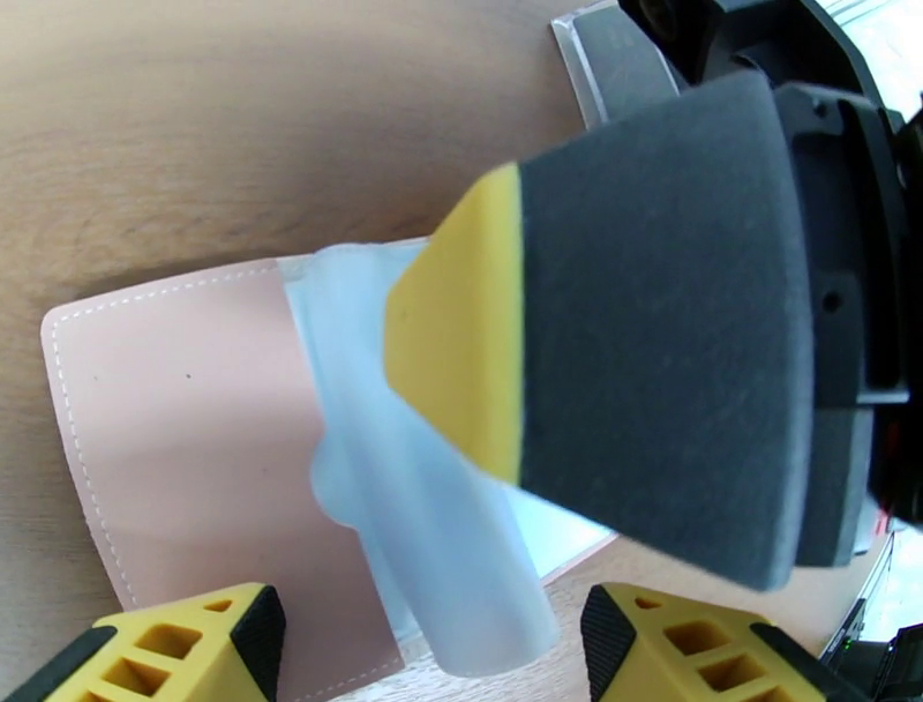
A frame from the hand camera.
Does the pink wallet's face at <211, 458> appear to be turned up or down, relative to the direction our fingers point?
up
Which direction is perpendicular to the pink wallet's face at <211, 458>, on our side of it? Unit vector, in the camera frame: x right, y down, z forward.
x=0.44, y=-0.17, z=-0.88
